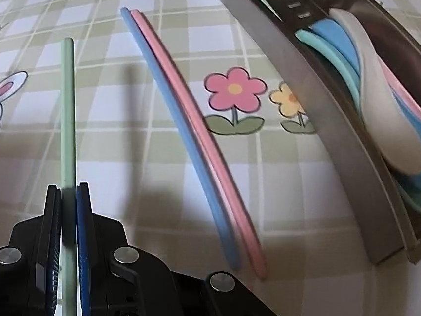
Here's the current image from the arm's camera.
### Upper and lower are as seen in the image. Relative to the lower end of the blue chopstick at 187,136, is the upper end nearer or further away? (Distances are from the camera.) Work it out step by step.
Ends: upper 122,8; lower 237,269
Axis, lower to upper (right, down, forward): x=-0.38, y=-0.81, z=0.45
Result: Further away

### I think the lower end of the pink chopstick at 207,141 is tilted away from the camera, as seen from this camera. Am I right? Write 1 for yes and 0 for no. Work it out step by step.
Ends: lower 261,280; upper 133,9
Axis, upper to lower (right, down, forward): x=0.38, y=0.80, z=-0.46
Result: 0

